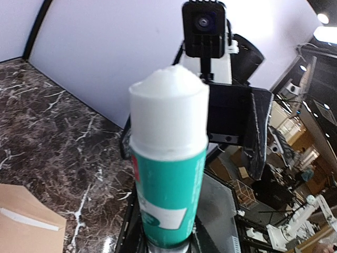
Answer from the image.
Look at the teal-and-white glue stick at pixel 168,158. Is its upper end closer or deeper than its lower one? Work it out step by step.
Ends: upper 166,65; lower 170,250
Axis, lower to upper (right, down, forward): [-0.02, -0.92, -0.38]
Result: Closer.
